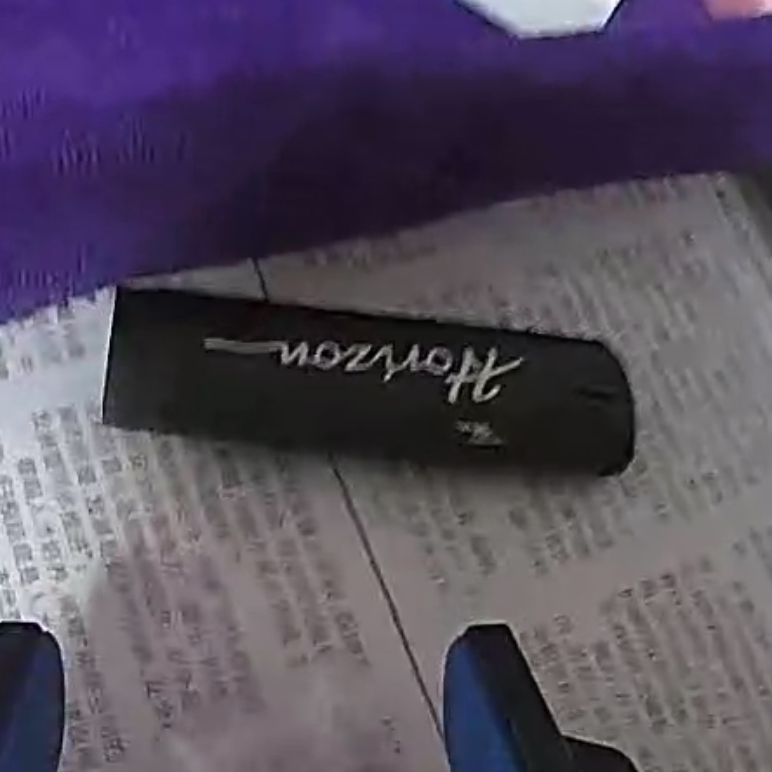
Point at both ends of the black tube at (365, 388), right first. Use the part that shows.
(638, 424) and (92, 353)
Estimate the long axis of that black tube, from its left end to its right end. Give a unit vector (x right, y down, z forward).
(0.97, 0.13, 0.19)
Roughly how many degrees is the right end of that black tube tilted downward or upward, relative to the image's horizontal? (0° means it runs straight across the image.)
7° down
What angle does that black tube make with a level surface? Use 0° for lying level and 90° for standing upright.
0°
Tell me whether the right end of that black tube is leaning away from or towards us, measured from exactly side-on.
away
